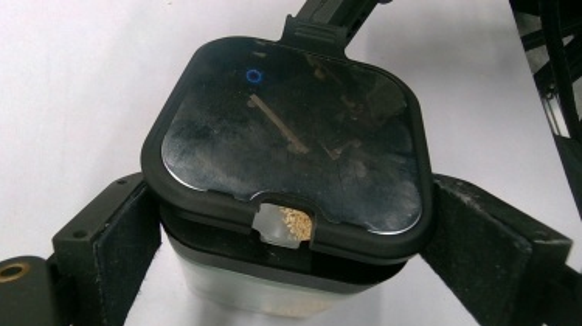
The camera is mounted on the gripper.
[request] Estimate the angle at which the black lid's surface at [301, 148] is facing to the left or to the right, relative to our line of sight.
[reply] 12° to the right
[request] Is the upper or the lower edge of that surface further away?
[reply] The upper edge
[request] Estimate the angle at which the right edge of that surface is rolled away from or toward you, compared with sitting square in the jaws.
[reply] 3° away from me
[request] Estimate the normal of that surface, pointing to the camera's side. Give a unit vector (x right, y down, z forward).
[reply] [0.15, -0.53, -0.83]
